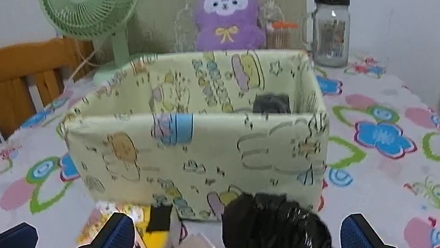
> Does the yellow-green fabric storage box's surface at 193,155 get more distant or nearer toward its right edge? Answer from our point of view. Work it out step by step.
Normal (right, down, forward): x=-0.15, y=0.51, z=-0.85
Result: Nearer
